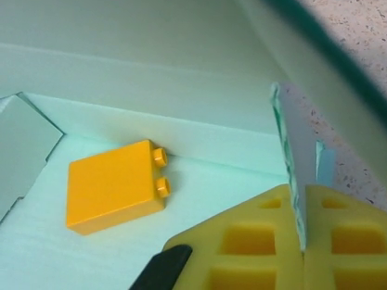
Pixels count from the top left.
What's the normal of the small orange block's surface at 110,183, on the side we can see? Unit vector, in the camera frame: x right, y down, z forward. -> x=-0.24, y=-0.37, z=-0.90
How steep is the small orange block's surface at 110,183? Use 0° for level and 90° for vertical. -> 8°
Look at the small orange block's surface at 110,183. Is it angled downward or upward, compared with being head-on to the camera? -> Upward
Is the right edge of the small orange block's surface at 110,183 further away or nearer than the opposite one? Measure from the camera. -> Nearer
